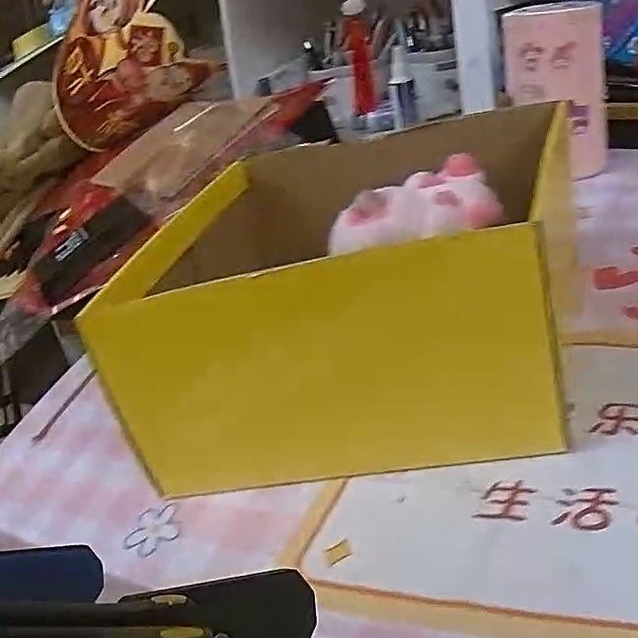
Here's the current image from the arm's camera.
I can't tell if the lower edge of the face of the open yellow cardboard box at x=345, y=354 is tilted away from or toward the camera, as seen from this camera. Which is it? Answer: Away from the camera
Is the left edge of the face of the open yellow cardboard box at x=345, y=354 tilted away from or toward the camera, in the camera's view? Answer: Away from the camera
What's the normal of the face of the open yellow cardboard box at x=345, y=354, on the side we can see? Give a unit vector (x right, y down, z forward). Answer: x=-0.28, y=0.51, z=-0.81
